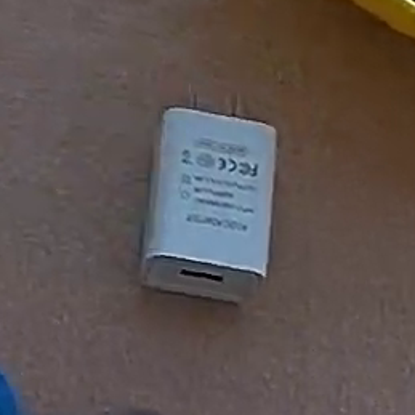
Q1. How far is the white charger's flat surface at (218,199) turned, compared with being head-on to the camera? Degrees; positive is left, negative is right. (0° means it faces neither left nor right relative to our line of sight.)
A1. -16

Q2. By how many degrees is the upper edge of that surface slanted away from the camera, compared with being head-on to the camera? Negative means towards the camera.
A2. 25

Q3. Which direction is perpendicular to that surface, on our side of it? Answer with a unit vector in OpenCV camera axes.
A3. (0.24, -0.41, -0.88)

